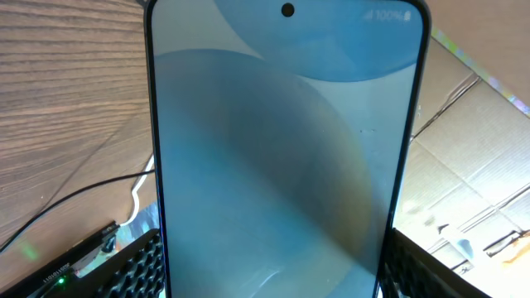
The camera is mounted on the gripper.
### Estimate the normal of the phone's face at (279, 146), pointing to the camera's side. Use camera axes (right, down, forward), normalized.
(-0.05, 0.31, -0.95)

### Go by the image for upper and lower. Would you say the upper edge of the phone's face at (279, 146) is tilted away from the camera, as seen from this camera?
no

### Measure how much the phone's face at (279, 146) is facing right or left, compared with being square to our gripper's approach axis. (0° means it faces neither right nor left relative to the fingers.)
3 degrees left

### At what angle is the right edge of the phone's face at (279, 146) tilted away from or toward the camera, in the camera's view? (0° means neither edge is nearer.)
0 degrees

